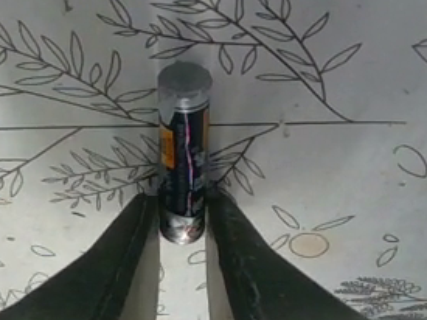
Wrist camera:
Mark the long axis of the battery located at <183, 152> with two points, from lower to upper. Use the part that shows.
<180, 242> and <185, 62>
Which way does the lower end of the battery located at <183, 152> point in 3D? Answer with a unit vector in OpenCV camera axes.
x=-0.05, y=0.75, z=0.65
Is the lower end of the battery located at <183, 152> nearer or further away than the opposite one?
Further away
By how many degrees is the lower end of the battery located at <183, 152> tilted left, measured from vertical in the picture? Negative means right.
2
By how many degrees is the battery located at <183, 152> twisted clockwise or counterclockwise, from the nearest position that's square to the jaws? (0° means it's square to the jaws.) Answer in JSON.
{"direction": "clockwise", "degrees": 2}
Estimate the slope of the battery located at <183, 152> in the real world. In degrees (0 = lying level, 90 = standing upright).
4 degrees
